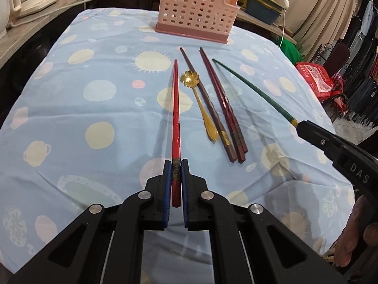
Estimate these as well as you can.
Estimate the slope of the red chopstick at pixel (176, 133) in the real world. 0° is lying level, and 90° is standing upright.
14 deg
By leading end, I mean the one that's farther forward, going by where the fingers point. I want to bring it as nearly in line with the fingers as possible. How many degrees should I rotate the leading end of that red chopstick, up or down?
Turn it 25 deg down
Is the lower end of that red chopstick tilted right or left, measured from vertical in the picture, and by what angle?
0 deg
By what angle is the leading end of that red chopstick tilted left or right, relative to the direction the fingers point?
0 deg
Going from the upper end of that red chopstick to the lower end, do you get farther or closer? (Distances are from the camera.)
Closer
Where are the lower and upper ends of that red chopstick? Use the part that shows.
(177, 207) and (175, 59)
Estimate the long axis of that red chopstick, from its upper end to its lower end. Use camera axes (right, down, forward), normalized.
(0.06, 0.74, -0.67)
